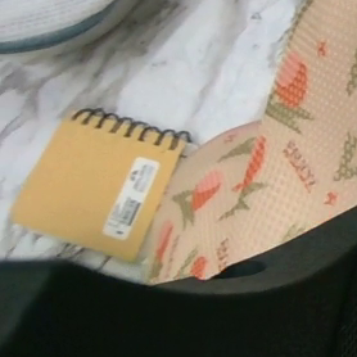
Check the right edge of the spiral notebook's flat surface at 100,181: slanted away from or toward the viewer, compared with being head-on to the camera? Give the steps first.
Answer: Normal (right, down, forward): [-0.65, -0.18, -0.73]
Result: Toward the viewer
